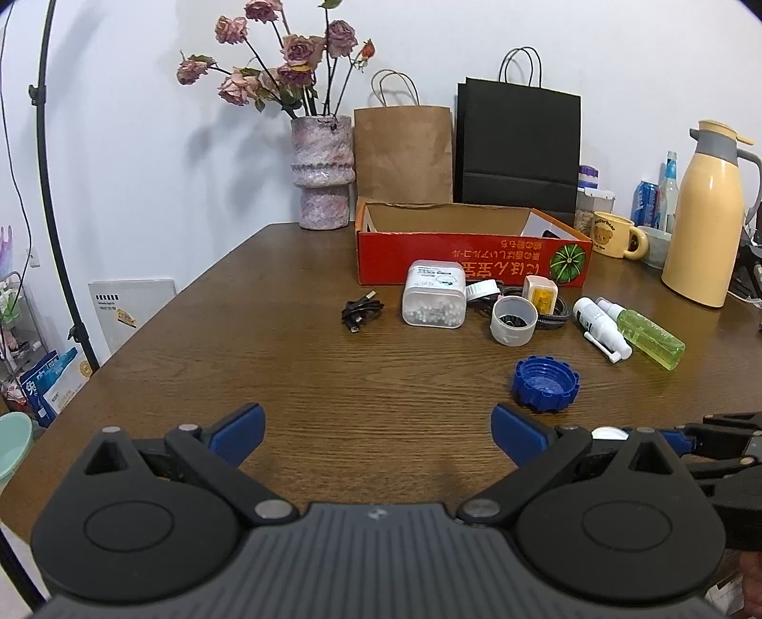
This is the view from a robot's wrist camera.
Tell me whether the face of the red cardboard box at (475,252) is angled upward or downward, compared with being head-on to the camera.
Down

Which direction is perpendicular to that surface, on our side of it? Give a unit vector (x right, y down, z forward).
[0.02, 0.50, -0.86]

